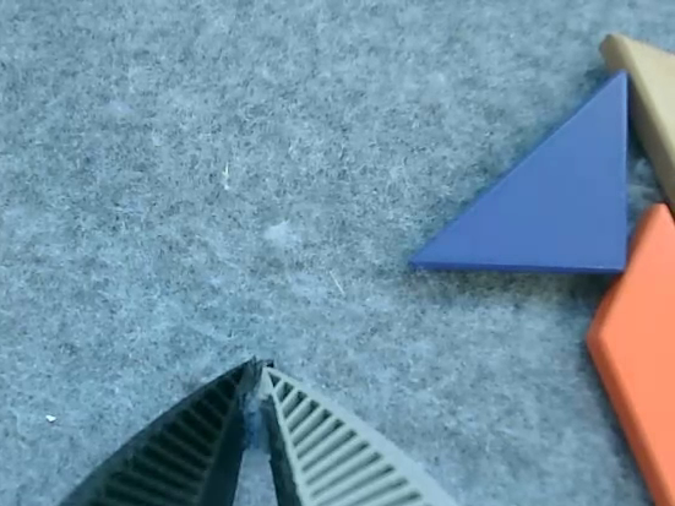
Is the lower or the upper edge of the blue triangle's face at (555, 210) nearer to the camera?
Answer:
The lower edge
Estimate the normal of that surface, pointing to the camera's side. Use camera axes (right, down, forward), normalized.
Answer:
(-0.06, -0.15, -0.99)
